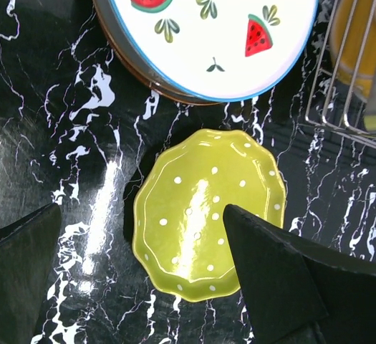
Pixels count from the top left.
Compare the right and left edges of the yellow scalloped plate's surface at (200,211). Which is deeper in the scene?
the right edge
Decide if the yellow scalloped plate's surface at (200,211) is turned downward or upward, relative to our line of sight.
downward
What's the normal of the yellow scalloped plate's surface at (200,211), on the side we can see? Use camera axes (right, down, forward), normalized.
x=0.47, y=0.13, z=-0.87
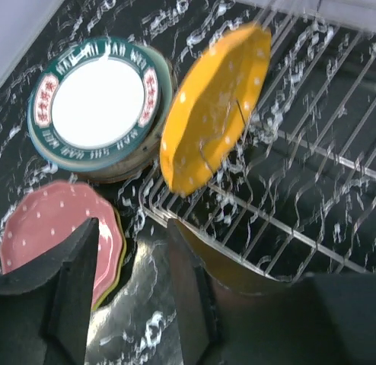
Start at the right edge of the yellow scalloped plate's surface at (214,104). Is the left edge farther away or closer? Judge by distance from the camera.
closer
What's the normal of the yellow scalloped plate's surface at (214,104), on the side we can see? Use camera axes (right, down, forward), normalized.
x=0.83, y=0.51, z=-0.21
